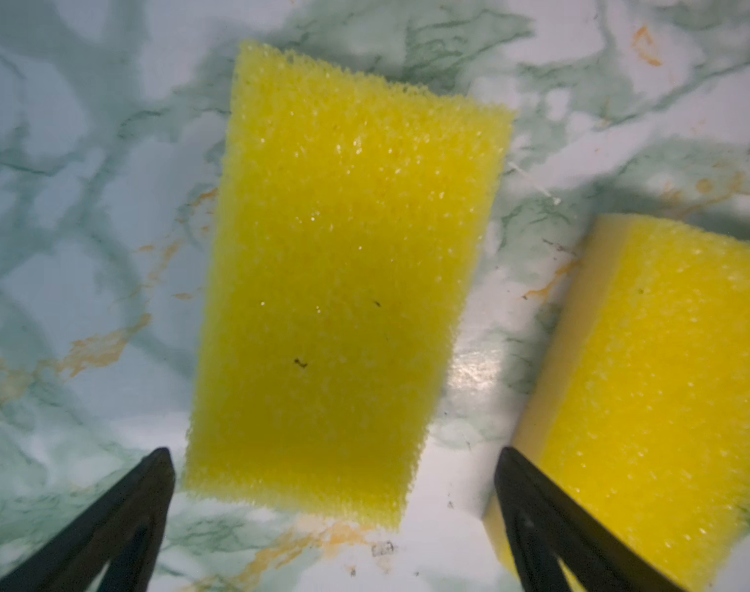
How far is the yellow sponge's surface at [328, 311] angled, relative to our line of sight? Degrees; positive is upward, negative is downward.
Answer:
-15
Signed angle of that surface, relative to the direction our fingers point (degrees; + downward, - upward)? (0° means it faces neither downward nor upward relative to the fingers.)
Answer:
-17
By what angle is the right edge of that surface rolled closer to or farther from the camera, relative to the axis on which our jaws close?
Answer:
farther by 2°
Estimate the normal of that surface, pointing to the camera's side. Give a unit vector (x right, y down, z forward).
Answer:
[0.17, 0.22, -0.96]
